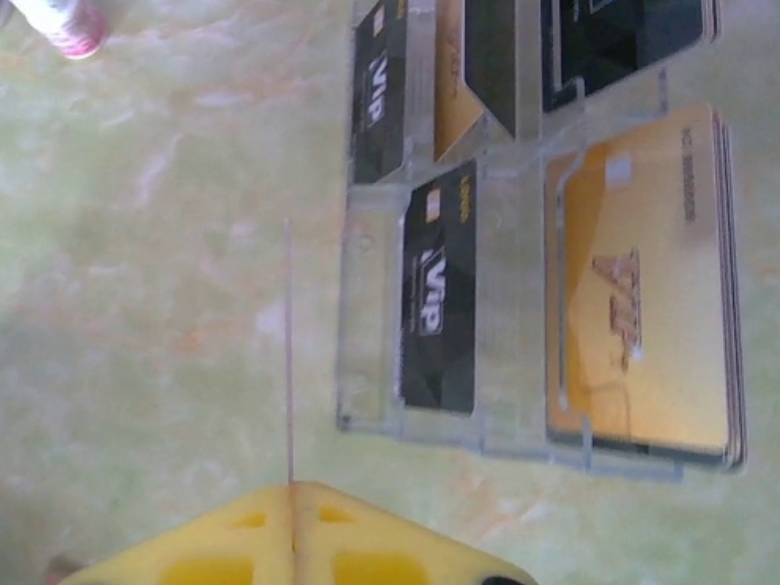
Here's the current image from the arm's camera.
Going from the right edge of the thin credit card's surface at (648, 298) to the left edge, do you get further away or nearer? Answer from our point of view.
further away
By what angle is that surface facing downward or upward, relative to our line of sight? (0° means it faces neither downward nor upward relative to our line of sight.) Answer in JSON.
{"direction": "up", "degrees": 8}
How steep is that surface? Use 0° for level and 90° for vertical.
58 deg
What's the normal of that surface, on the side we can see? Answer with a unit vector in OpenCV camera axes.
[-0.86, -0.11, -0.50]
